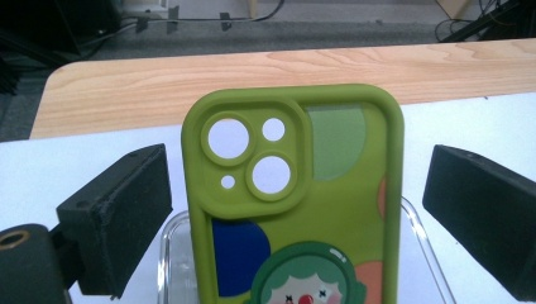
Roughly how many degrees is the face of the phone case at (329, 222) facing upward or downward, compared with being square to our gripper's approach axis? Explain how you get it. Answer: Normal (right, down, forward): x=0.08, y=0.15, z=-0.99
Fingers: x=0.00, y=-0.30, z=0.95
Result: Up by 9°
